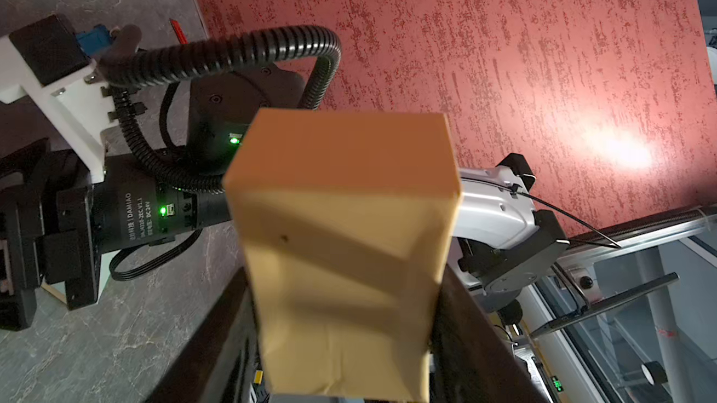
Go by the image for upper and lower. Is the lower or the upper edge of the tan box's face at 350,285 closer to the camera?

Upper.

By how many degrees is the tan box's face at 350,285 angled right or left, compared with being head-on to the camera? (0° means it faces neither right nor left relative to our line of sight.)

3 deg left.

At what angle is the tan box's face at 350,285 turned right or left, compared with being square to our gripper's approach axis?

3 deg left.

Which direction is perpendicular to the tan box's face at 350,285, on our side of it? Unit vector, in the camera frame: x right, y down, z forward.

[-0.02, 0.67, -0.75]

